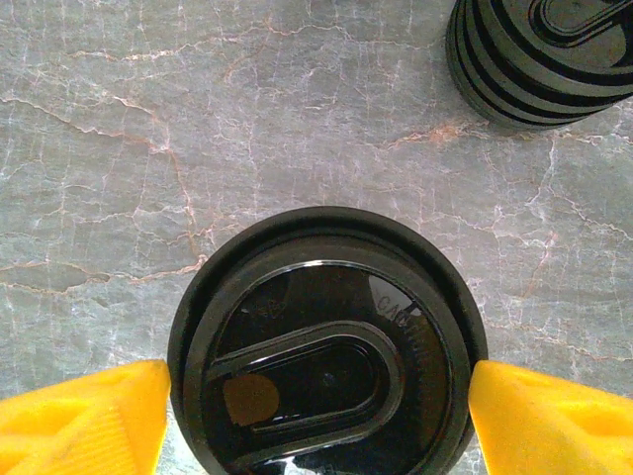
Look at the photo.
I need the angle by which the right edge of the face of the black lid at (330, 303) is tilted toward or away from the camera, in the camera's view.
0°.
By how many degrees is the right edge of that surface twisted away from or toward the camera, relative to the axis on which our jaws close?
Toward by 2°.
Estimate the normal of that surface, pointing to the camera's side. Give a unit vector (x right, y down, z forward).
[-0.04, 0.04, -1.00]
